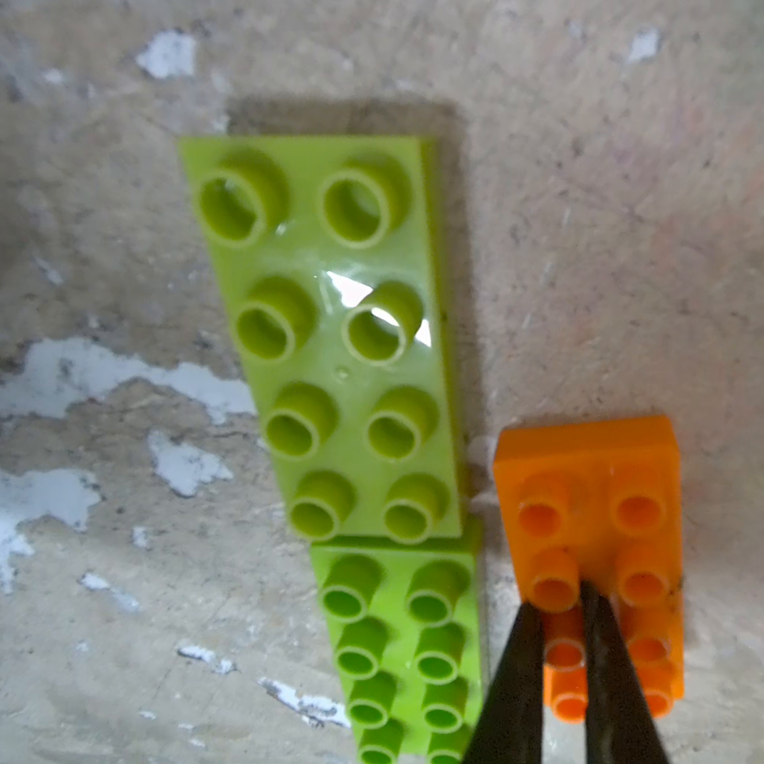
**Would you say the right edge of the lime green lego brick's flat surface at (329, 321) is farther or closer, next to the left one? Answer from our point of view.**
closer

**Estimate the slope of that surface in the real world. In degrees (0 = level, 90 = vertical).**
0 deg

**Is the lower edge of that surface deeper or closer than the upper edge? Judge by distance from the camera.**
deeper

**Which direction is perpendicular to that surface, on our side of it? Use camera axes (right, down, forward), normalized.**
(-0.33, 0.47, -0.82)

